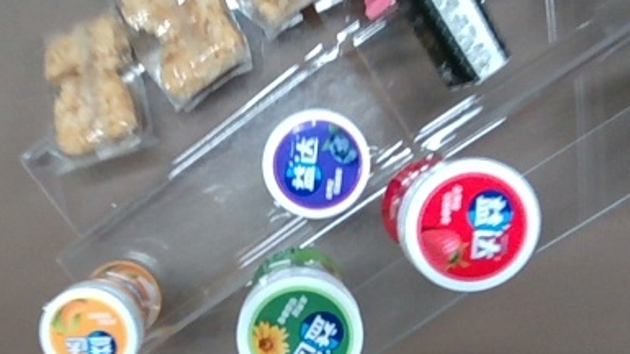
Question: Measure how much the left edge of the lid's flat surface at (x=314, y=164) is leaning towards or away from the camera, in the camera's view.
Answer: Towards by 3 deg

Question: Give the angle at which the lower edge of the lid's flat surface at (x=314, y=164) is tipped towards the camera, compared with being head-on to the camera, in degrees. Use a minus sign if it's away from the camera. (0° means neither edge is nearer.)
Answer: -2

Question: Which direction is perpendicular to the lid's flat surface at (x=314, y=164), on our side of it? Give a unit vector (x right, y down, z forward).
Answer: (0.05, 0.05, -1.00)

